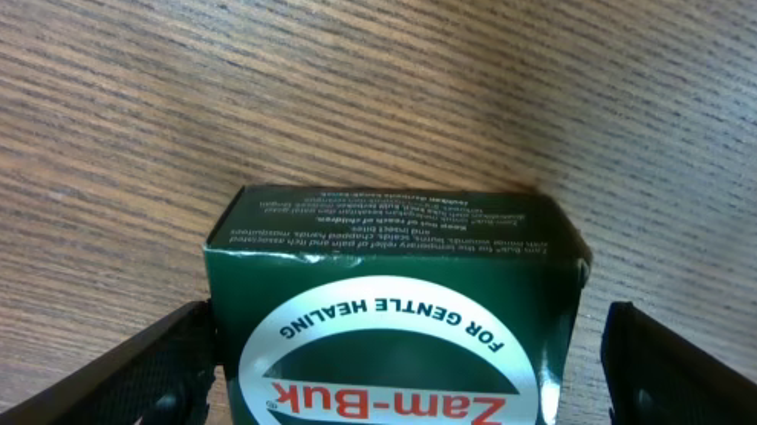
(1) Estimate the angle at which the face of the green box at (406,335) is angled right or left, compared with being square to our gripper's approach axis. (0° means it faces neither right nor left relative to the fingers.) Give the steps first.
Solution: Normal (right, down, forward): (-0.09, 0.43, -0.90)
Fingers: (0.06, -0.55, 0.83)
Result: left by 2°
